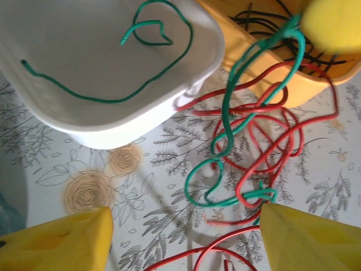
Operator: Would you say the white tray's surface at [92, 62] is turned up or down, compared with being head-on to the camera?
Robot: Up
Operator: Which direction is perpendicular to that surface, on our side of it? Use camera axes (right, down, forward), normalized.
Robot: (0.13, -0.40, -0.91)
